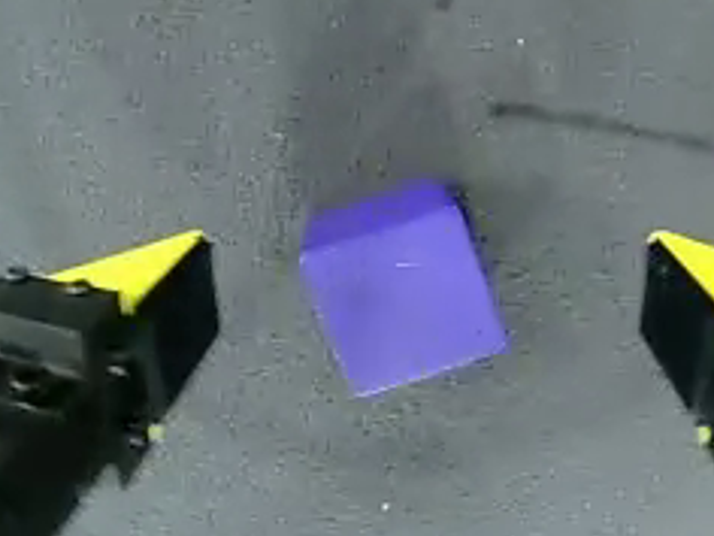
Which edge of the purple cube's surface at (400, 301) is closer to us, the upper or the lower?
Upper.

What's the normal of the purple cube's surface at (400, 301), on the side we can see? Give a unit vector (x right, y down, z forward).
x=-0.01, y=0.29, z=-0.96

